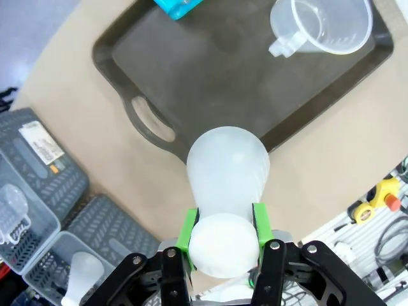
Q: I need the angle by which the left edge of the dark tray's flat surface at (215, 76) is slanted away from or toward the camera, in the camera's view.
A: 0 deg
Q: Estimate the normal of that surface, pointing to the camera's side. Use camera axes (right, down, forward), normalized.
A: x=-0.04, y=0.37, z=-0.93
